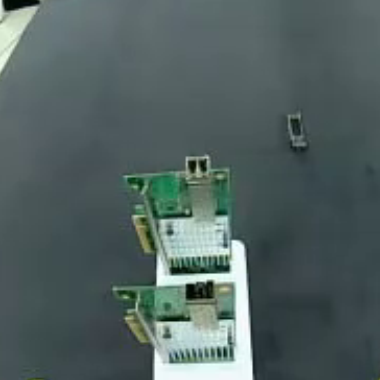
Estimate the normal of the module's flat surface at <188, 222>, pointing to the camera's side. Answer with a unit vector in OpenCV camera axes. x=-0.05, y=0.81, z=-0.59
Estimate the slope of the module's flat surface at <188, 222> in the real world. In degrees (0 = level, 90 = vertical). 89 degrees.
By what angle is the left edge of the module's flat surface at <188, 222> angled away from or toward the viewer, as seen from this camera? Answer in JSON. {"direction": "away", "degrees": 5}
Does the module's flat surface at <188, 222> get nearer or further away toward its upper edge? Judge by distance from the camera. Nearer.
